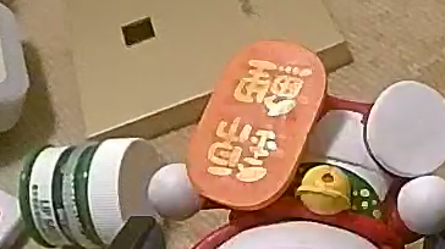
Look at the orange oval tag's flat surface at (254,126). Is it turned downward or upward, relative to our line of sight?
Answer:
Up.
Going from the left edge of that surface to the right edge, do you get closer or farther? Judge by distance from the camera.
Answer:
Closer.
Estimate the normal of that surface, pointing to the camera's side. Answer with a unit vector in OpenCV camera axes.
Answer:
x=-0.34, y=-0.42, z=-0.84
